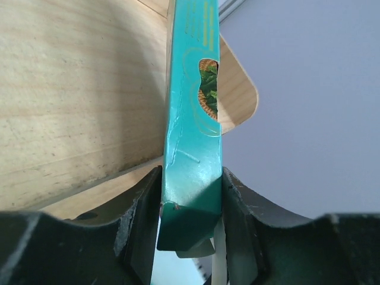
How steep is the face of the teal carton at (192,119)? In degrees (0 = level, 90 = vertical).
39°
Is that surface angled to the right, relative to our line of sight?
yes
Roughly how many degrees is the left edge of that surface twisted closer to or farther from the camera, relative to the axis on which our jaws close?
20° closer to the camera
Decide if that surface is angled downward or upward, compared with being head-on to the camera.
upward
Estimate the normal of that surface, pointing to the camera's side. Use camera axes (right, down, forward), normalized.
x=0.32, y=-0.36, z=-0.87
